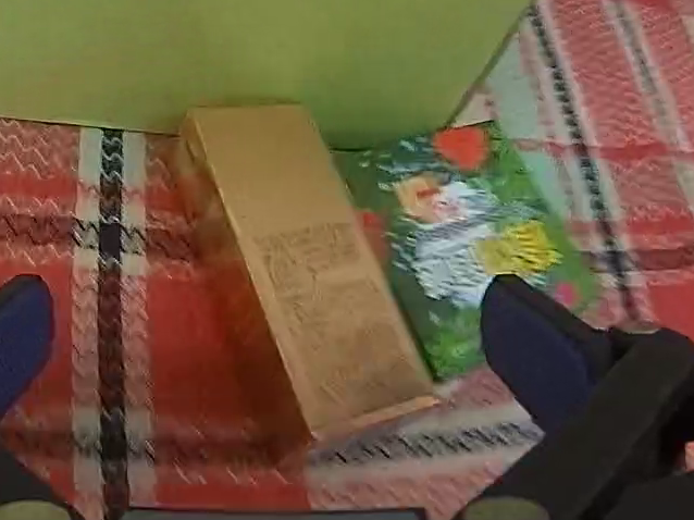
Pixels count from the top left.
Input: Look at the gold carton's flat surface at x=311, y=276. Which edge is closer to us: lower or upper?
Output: the lower edge
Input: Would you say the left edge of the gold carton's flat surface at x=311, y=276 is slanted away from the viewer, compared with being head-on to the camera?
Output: no
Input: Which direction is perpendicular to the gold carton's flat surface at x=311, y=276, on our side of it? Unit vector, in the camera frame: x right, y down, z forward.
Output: (0.38, -0.46, -0.80)
